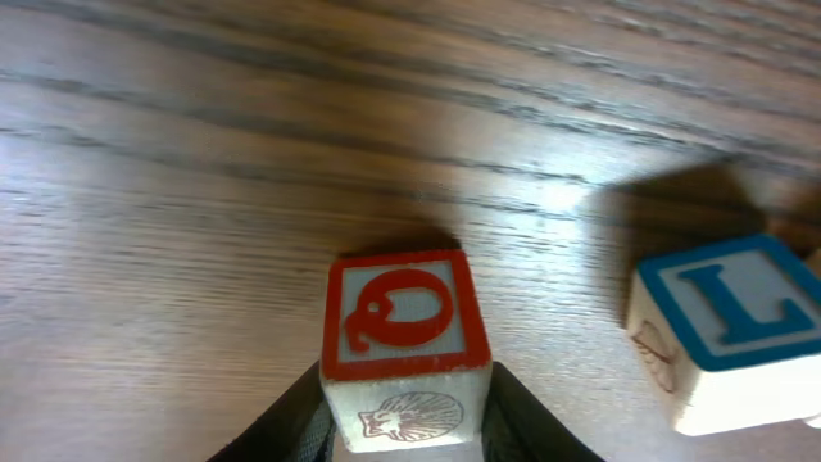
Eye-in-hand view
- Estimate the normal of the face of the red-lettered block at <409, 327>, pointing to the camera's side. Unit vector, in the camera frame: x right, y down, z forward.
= x=-0.06, y=-0.64, z=-0.77
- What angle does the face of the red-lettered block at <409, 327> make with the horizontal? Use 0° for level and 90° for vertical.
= 81 degrees
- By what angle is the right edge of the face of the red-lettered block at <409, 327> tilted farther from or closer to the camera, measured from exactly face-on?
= 4 degrees closer
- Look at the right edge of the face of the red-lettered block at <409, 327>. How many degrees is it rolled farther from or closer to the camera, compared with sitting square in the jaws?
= 4 degrees closer
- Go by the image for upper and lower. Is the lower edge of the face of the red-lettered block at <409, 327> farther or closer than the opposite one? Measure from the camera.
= closer
